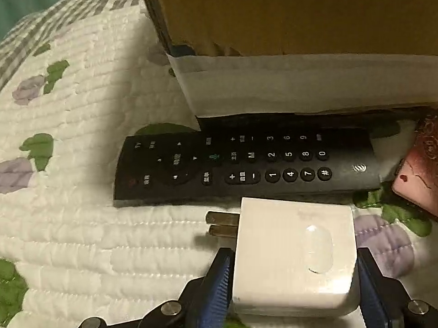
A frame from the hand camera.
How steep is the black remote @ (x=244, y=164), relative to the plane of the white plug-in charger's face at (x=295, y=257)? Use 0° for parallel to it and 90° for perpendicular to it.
2°
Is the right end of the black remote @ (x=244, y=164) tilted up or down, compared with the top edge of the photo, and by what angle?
3° up
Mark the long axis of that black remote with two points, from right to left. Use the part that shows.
(x=378, y=159) and (x=112, y=172)
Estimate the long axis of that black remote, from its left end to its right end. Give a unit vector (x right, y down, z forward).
[0.99, -0.05, -0.13]
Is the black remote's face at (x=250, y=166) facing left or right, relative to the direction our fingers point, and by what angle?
6° right
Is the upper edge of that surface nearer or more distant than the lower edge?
More distant
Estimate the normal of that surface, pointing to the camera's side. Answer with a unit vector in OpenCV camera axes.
[-0.14, -0.46, -0.88]
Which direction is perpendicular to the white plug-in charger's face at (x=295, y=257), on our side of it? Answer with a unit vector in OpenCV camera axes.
[-0.09, -0.60, -0.80]
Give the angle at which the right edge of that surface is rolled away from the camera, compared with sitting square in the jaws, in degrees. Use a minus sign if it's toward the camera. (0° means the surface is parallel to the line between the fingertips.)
6
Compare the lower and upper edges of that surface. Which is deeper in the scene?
Upper
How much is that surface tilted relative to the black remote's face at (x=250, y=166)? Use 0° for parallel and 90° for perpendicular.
10°
